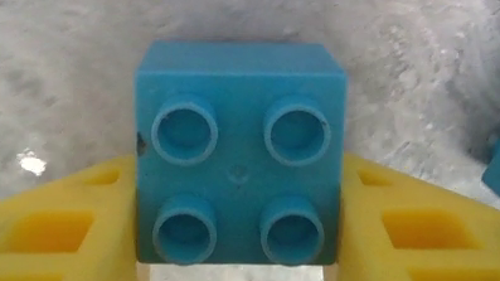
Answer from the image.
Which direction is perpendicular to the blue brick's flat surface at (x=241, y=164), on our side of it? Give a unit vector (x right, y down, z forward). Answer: x=0.06, y=0.39, z=-0.92
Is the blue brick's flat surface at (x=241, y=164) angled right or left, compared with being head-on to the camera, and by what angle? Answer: right by 3 deg
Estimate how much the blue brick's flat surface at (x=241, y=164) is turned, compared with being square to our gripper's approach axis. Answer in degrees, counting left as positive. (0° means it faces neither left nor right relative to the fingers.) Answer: -2
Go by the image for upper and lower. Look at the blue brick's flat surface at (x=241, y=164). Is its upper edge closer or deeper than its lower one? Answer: closer
